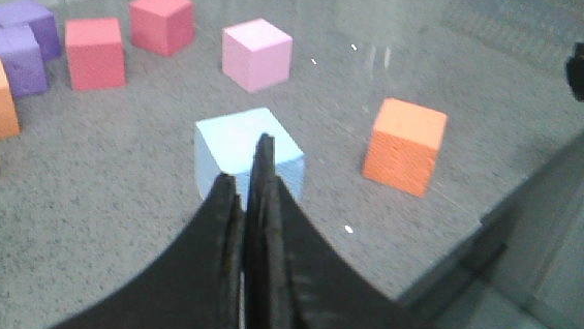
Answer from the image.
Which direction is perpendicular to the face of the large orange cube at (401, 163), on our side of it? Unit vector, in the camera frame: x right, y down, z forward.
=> x=-0.38, y=0.56, z=-0.74
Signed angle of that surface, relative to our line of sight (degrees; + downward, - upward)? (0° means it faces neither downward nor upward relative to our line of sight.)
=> 35
